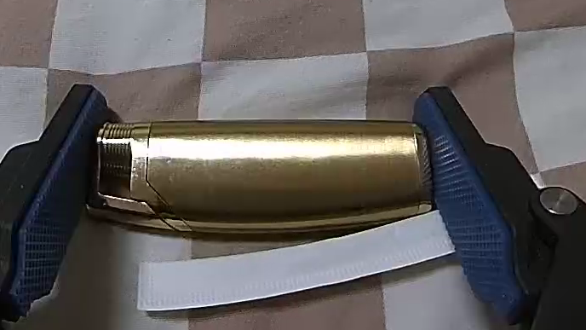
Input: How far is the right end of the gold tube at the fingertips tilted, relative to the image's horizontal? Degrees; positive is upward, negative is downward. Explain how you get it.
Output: Ends: right x=430, y=172; left x=90, y=174
Result: 0
